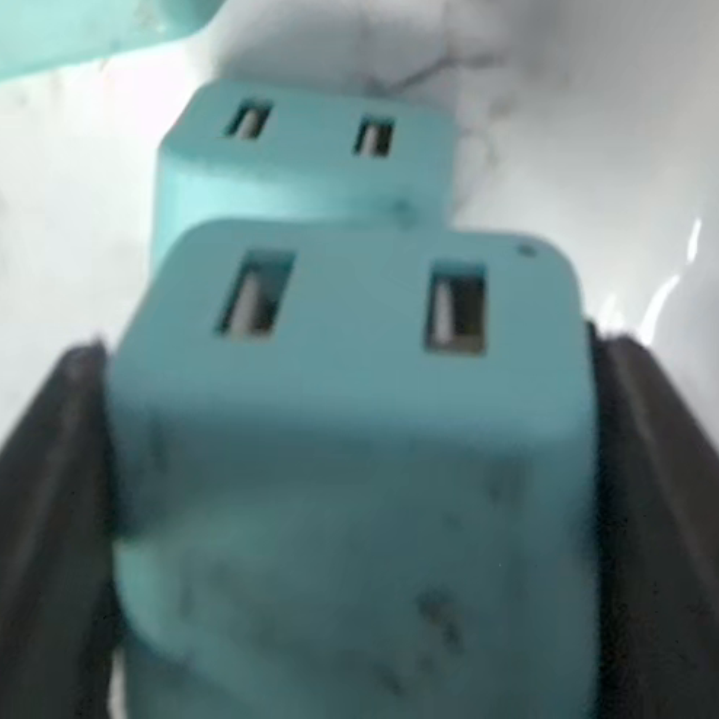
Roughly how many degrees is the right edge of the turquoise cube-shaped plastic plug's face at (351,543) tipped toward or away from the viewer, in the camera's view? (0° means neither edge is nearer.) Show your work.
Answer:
Normal (right, down, forward): x=-0.08, y=0.52, z=-0.85
Result: Toward by 6 degrees.
